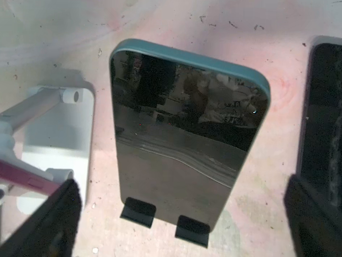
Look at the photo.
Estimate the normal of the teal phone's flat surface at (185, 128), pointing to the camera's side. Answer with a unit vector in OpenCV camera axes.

[-0.26, 0.79, -0.55]

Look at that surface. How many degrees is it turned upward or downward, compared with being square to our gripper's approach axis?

down by 11 degrees

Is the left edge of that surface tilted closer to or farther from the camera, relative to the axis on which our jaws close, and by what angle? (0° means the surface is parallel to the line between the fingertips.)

farther by 14 degrees

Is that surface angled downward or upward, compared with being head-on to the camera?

down

